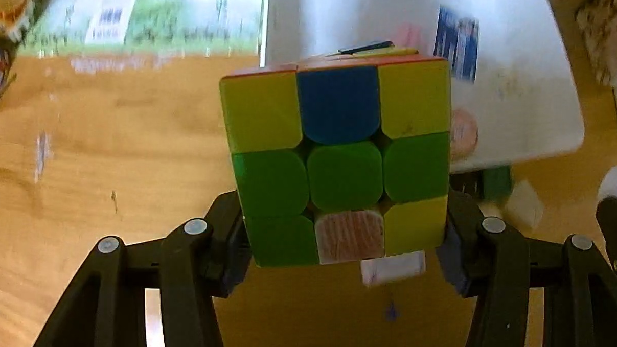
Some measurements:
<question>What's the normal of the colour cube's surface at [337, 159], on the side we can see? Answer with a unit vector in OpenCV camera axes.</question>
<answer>(-0.03, 0.44, -0.90)</answer>
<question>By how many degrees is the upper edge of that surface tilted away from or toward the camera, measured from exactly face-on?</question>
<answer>23 degrees toward</answer>
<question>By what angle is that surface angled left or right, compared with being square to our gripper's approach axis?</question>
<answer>3 degrees right</answer>
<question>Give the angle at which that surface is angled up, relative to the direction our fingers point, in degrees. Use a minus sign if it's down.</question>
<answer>6</answer>
